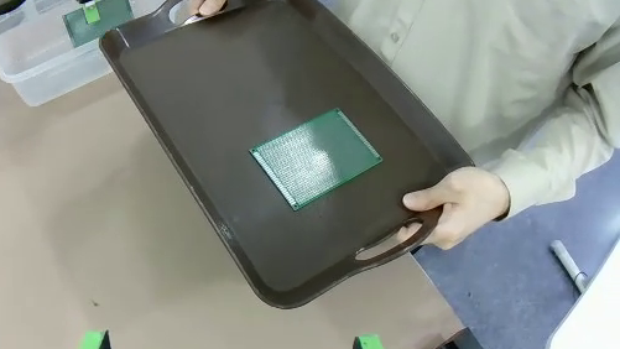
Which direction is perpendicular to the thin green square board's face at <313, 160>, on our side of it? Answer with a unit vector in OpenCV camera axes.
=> [0.20, -0.52, -0.83]
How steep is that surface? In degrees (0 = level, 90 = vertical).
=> 2°
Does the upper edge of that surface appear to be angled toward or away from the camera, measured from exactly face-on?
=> away
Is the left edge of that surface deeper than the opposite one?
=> no
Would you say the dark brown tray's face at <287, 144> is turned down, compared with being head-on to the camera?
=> no
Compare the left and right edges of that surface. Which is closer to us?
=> left
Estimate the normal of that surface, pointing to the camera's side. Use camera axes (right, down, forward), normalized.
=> [0.21, -0.52, -0.83]
